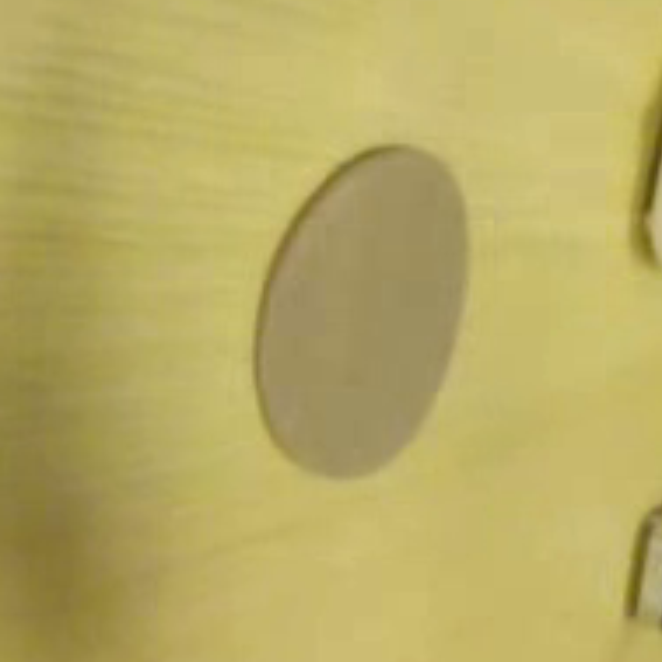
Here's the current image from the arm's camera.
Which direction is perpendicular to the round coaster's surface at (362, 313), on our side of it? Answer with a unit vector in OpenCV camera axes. x=0.78, y=0.23, z=-0.58
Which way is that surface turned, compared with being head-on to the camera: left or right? Right
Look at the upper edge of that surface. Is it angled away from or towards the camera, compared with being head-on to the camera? Towards
